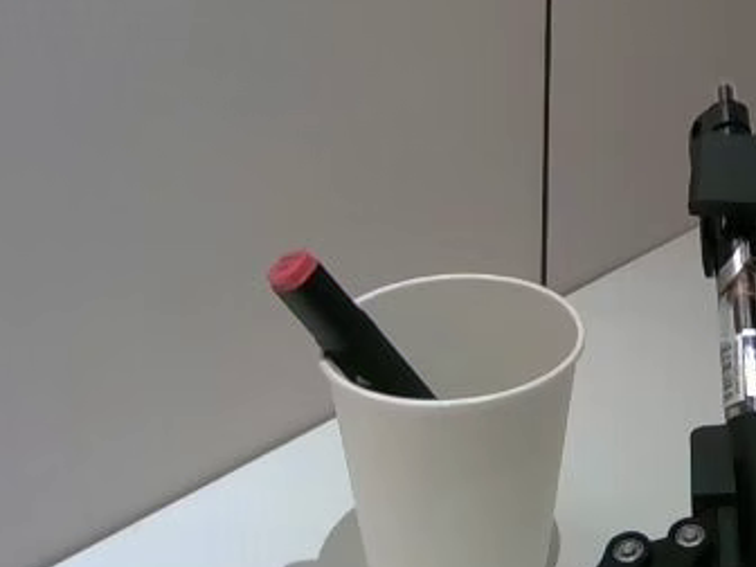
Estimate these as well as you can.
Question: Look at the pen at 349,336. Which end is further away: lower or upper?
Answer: The lower end

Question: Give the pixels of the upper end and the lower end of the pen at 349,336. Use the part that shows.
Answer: 277,260 and 419,409

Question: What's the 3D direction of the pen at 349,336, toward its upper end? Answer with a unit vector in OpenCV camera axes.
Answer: [-0.56, -0.67, -0.49]

